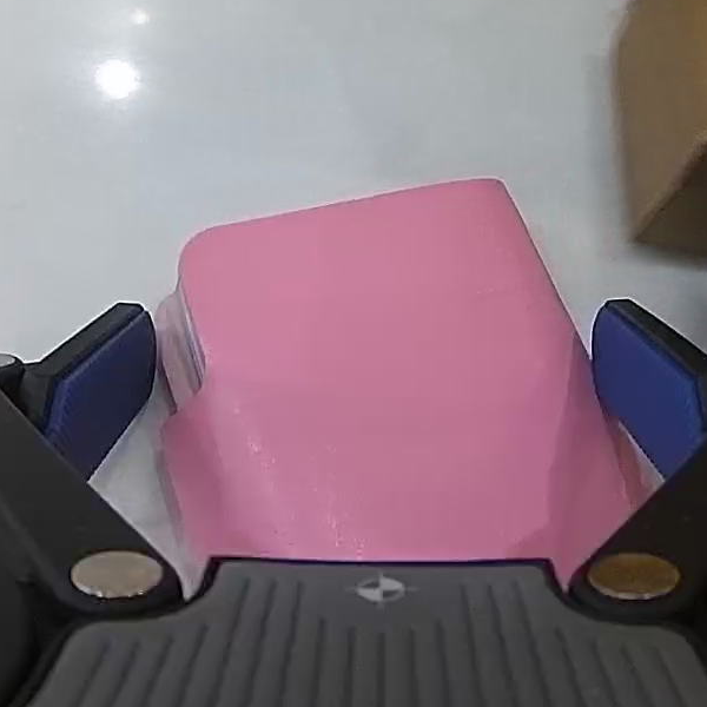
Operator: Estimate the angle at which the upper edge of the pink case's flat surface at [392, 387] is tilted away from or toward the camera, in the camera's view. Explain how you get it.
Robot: Normal (right, down, forward): x=0.09, y=-0.44, z=-0.89
Result: 24 degrees away
